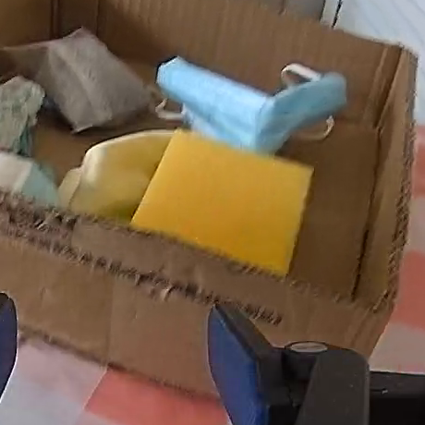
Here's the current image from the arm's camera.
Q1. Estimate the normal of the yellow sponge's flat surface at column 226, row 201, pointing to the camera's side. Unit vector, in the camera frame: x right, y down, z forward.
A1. (0.09, -0.67, -0.74)

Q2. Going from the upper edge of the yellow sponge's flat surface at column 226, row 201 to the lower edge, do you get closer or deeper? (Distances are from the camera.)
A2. Closer.

